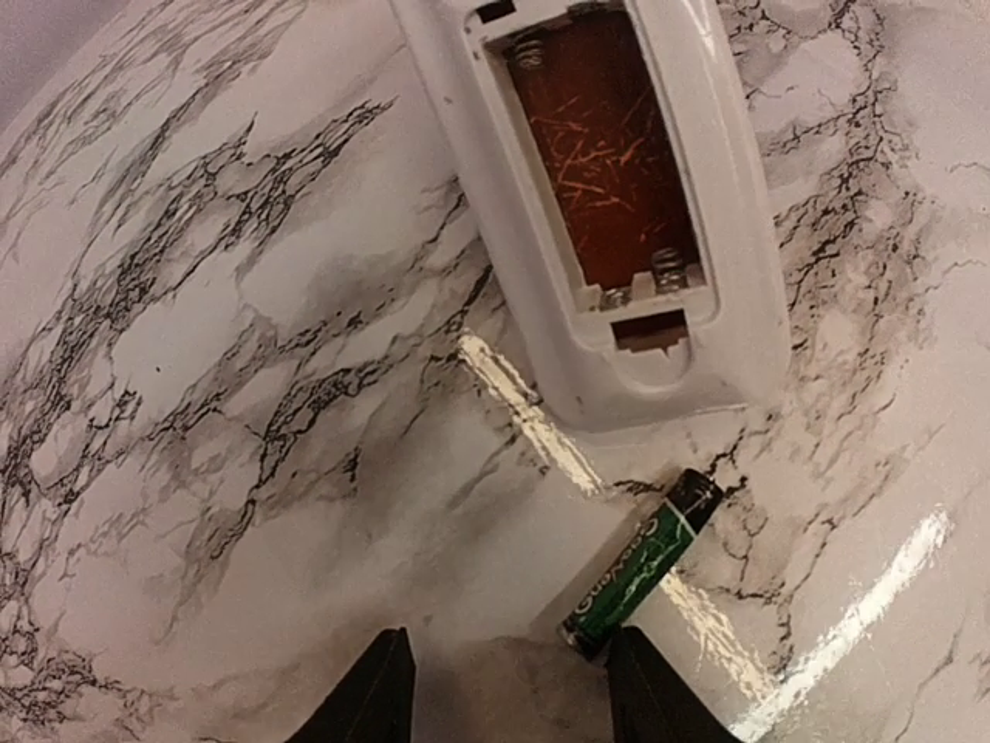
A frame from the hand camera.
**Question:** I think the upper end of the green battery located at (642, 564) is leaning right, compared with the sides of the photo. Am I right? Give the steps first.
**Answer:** Ends: upper (707, 477); lower (572, 647)
Result: yes

